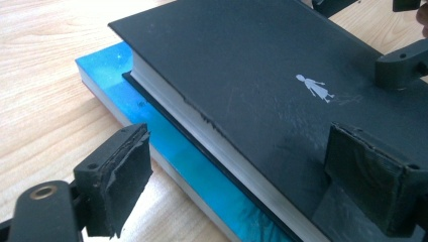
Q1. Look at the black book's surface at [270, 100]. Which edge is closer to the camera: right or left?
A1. left

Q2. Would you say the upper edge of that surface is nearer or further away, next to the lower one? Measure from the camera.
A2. further away

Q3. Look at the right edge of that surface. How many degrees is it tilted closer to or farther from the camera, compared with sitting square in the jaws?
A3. 11° farther

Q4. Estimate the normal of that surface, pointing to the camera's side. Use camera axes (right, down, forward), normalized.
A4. (0.19, -0.50, -0.84)

